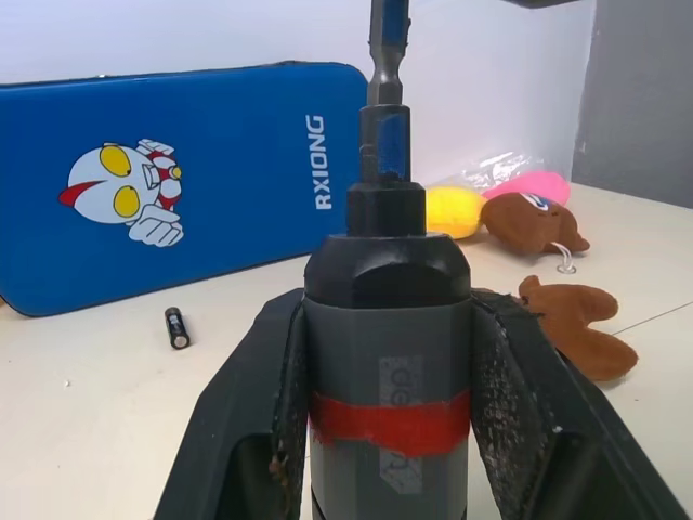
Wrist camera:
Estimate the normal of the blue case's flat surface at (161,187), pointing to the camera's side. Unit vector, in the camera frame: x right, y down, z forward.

(0.43, 0.29, -0.85)

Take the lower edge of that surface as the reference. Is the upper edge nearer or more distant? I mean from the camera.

Nearer.

